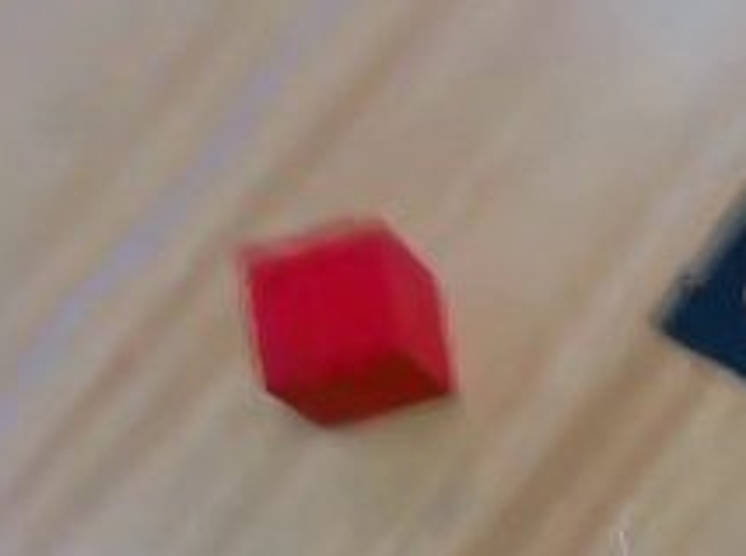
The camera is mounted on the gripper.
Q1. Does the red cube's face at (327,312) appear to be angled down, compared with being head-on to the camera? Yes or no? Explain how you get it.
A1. Normal (right, down, forward): (-0.41, -0.40, -0.82)
Result: no

